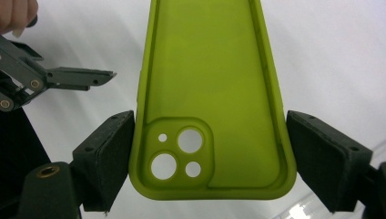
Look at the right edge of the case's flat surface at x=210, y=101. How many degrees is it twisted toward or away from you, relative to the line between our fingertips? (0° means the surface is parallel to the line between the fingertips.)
away by 1°
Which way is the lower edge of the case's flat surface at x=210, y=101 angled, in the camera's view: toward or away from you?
toward
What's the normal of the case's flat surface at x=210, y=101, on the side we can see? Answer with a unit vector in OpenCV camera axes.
[0.02, -0.41, -0.91]
